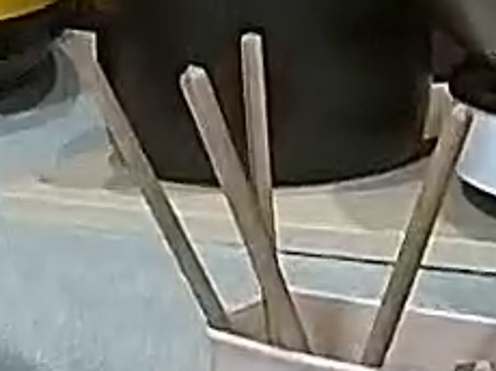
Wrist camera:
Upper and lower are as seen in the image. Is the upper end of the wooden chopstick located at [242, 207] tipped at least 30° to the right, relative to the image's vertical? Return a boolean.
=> False
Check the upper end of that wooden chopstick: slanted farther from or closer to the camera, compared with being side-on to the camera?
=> Closer.
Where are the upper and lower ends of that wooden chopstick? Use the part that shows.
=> [189, 64] and [298, 350]
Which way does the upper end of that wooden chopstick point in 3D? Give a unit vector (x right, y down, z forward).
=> (-0.31, -0.82, -0.47)
